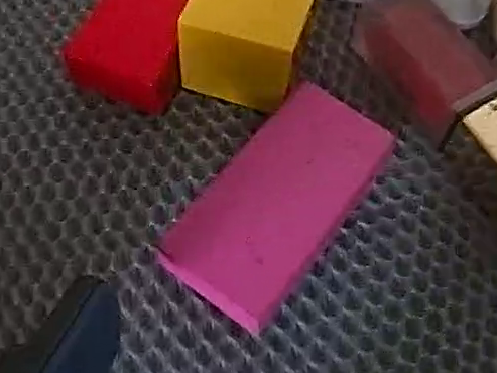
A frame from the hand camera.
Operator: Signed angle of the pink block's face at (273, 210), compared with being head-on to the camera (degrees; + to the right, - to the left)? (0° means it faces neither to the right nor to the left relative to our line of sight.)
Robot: 3
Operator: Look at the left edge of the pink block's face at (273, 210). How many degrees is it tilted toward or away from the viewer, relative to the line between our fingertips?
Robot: 6° toward.
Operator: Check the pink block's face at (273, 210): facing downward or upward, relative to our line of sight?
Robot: Up.
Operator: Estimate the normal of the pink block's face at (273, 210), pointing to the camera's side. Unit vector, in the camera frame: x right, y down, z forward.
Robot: [0.02, -0.39, -0.92]
